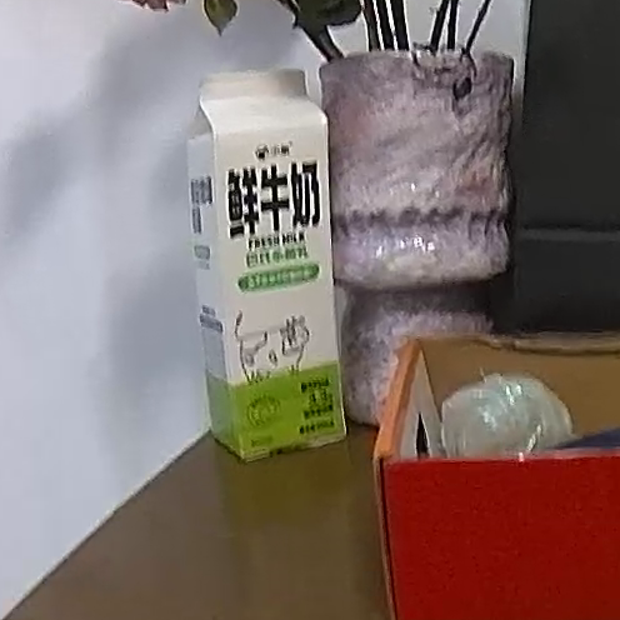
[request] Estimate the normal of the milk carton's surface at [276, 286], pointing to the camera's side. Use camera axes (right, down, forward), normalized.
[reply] [0.33, 0.10, -0.94]
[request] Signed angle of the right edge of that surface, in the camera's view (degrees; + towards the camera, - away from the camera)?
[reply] -17
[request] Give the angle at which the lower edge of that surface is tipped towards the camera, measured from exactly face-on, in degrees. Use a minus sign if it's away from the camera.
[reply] -4
